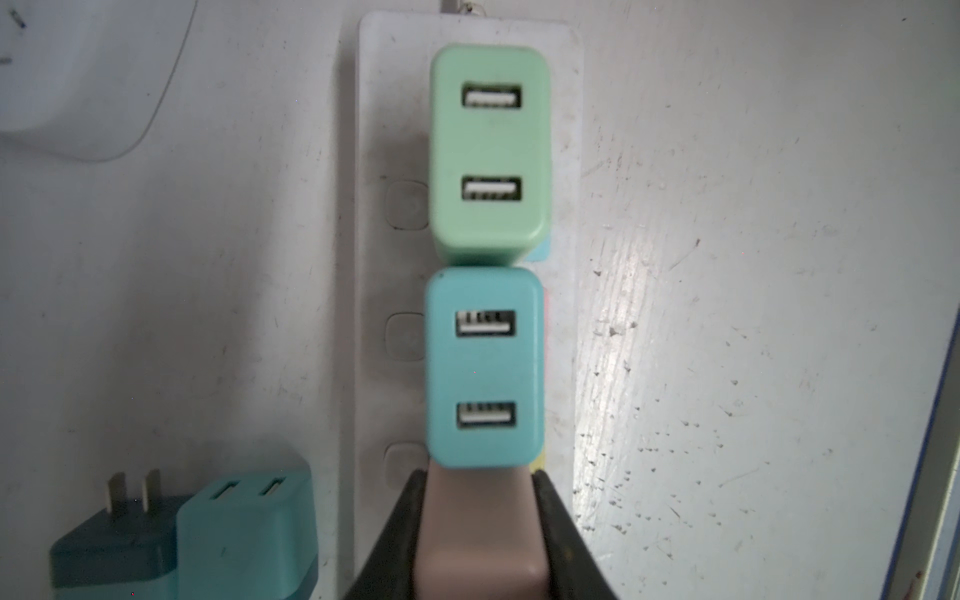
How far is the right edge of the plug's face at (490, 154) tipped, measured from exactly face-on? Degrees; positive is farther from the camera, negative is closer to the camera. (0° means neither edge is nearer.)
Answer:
6
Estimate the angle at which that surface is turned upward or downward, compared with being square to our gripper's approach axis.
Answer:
26 degrees up
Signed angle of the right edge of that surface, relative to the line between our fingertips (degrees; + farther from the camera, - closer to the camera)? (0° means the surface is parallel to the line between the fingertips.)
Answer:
3
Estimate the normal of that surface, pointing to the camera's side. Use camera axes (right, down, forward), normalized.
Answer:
x=0.06, y=0.03, z=-1.00
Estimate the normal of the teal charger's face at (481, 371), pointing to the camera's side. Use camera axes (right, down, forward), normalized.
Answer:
x=0.07, y=0.04, z=-1.00
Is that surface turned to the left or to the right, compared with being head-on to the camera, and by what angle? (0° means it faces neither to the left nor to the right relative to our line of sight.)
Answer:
4 degrees right
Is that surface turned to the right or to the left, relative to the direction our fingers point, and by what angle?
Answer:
3 degrees right
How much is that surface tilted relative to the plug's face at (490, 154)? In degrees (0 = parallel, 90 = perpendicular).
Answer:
1 degree
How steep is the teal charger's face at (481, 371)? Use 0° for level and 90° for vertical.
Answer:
2 degrees
